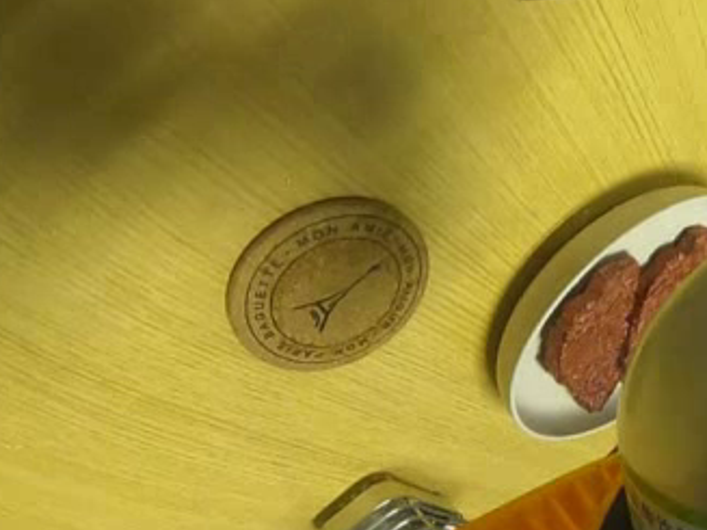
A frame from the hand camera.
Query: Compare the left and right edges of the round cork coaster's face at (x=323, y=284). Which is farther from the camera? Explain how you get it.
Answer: Normal (right, down, forward): [0.43, 0.51, -0.74]
Result: right
